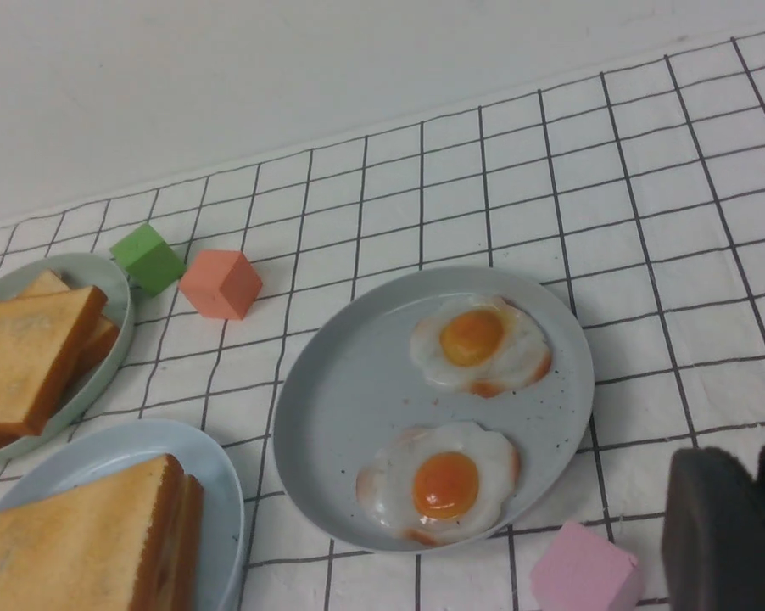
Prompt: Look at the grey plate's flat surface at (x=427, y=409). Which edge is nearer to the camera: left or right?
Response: Right.

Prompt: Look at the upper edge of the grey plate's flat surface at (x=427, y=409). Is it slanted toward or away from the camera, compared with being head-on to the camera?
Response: Away.

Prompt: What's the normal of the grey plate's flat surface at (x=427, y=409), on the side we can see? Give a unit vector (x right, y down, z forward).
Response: [-0.35, -0.59, -0.72]

